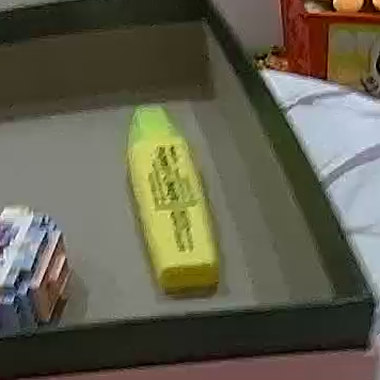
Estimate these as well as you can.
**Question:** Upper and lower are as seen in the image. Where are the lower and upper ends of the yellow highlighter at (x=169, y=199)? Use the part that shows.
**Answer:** (x=191, y=295) and (x=145, y=105)

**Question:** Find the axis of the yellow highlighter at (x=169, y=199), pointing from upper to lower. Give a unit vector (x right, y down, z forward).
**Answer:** (0.16, 0.61, -0.77)

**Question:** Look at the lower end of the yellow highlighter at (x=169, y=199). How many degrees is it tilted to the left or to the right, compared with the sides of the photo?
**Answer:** 14° right

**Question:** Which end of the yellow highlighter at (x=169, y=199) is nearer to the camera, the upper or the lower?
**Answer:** Lower

